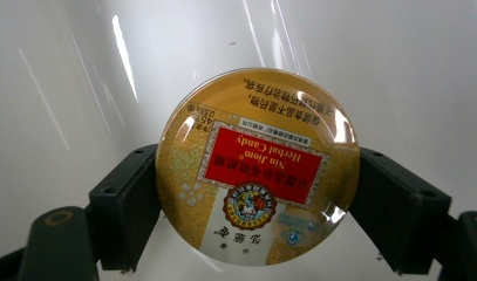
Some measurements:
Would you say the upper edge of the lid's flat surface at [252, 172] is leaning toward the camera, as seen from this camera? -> yes
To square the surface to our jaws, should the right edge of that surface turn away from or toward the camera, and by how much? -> 0°
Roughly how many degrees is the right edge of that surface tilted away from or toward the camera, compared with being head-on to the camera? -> away from the camera by 6°
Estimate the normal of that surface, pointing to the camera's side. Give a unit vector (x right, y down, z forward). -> (0.05, 0.19, -0.98)
